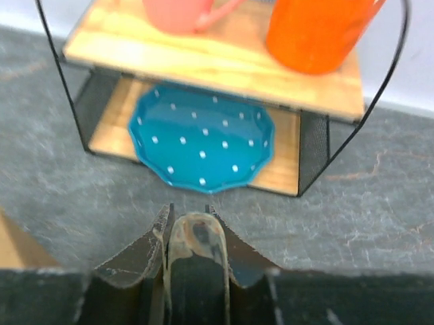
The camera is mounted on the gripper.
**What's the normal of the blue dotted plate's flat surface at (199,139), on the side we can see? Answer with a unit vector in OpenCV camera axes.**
x=0.16, y=-0.52, z=-0.84

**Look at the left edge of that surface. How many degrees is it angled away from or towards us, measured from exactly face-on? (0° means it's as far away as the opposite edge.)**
Towards by 8 degrees

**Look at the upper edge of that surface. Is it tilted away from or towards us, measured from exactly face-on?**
Away

